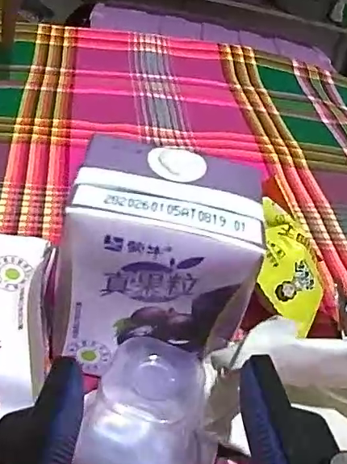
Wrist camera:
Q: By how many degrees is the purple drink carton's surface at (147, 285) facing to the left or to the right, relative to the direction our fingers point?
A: left by 5°
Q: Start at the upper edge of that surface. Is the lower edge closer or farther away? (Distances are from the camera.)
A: farther away
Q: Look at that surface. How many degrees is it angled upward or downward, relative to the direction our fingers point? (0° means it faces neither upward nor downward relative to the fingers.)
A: down by 23°
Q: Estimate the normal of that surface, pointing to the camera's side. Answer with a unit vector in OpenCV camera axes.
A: [-0.05, 0.60, -0.80]
